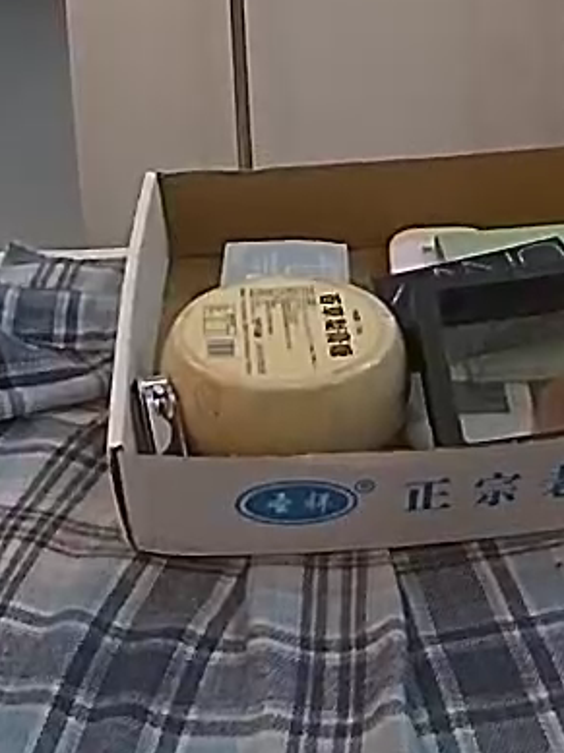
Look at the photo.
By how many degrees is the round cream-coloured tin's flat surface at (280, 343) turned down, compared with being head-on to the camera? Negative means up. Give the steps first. Normal (right, down, forward): (-0.03, -0.81, -0.58)
Result: -56
